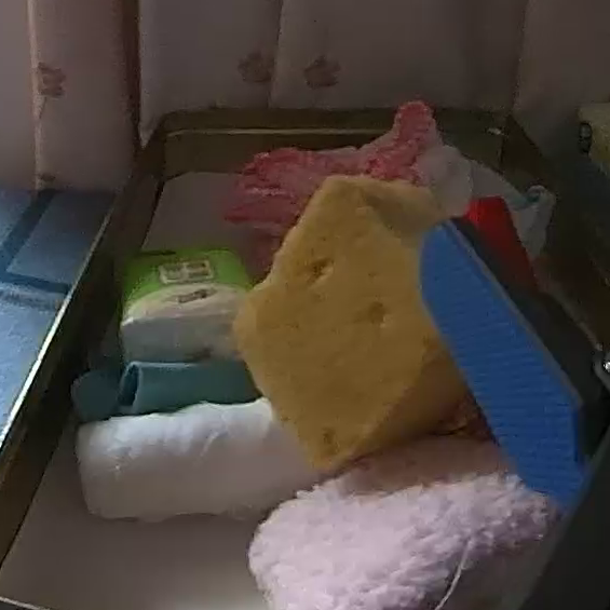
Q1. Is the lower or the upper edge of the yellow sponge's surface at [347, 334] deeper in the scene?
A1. lower

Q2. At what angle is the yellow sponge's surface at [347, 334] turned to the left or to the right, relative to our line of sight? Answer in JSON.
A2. {"direction": "left", "degrees": 41}

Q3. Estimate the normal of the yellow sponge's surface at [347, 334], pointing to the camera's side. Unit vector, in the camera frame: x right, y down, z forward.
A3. [-0.70, 0.11, -0.71]

